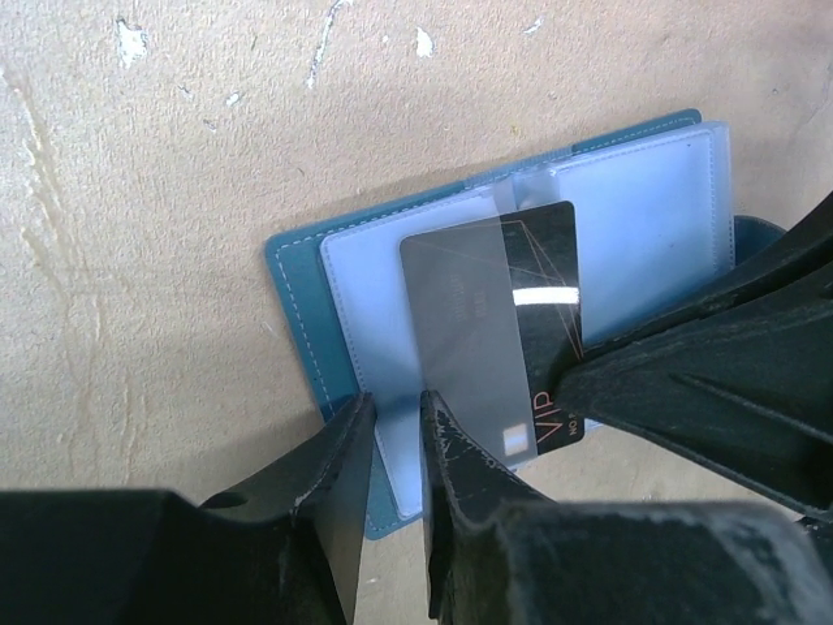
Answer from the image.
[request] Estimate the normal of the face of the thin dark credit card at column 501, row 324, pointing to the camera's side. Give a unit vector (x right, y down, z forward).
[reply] x=0.30, y=0.26, z=-0.92
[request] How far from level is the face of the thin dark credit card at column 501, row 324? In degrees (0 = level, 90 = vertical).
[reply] 6 deg.
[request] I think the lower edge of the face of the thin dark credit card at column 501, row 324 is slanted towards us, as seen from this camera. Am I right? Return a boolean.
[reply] False
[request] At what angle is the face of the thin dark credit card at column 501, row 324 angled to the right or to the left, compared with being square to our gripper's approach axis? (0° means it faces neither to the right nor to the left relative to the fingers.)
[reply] 20 deg right.
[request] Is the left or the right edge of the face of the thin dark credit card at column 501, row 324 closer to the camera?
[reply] Left.
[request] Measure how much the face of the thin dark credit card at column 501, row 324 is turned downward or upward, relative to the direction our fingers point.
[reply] 31 deg up.
